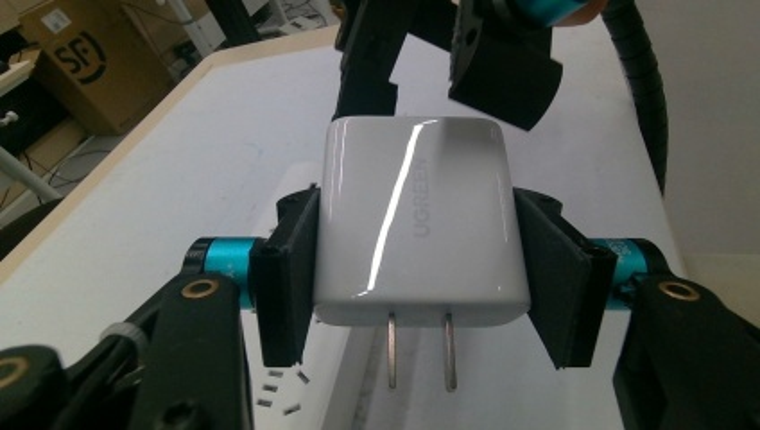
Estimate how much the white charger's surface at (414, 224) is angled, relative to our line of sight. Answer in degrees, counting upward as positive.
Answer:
25
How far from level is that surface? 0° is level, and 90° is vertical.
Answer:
24 deg
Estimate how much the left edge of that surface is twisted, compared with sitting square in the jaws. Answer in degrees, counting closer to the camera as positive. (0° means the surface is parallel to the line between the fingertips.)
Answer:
-1
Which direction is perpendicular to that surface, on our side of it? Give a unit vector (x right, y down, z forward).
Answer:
x=-0.01, y=-0.45, z=-0.89
